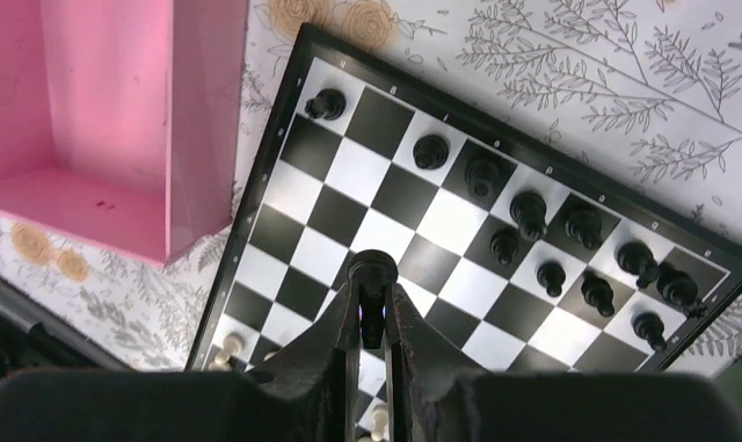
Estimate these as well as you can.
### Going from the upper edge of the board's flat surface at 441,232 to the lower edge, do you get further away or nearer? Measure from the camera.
Further away.

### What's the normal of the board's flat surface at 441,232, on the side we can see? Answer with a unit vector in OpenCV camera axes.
[-0.24, 0.32, -0.91]

